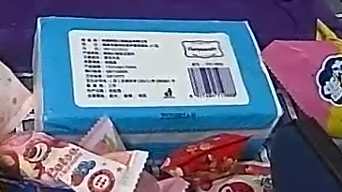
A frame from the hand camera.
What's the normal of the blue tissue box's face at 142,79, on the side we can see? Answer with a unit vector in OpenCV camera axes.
[0.24, -0.61, -0.76]
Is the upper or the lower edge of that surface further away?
The upper edge
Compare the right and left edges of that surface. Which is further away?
The right edge
